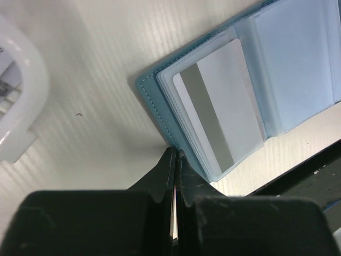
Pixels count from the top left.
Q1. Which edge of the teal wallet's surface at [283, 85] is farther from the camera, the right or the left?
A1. The right edge

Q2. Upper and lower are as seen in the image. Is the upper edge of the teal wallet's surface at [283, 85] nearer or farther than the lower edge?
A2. Nearer

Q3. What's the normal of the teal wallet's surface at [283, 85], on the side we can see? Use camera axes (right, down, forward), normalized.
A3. (0.28, 0.30, -0.91)

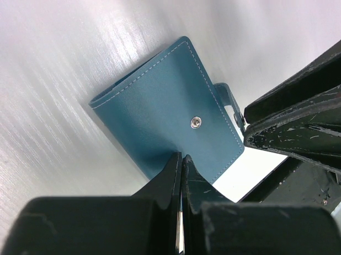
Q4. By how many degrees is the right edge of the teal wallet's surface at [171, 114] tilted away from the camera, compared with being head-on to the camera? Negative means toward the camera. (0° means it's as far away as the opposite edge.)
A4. 25

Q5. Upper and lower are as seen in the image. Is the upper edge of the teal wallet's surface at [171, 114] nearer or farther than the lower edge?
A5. Nearer

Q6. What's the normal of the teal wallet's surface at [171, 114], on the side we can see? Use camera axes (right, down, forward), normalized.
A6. (0.42, 0.21, -0.88)

